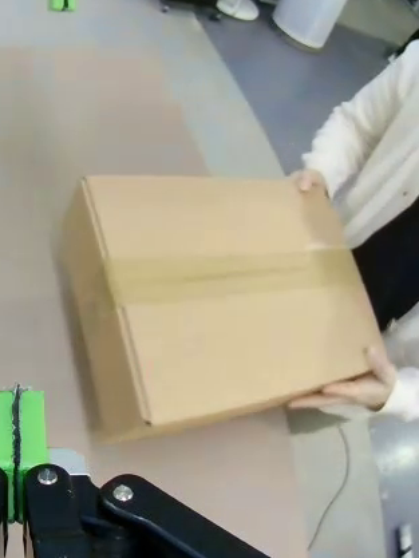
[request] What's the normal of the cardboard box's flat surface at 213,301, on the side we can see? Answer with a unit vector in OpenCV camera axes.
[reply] (0.47, -0.44, -0.77)
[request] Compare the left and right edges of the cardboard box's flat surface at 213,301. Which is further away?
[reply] the right edge
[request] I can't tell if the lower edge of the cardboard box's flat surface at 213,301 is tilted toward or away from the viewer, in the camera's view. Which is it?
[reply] toward the viewer
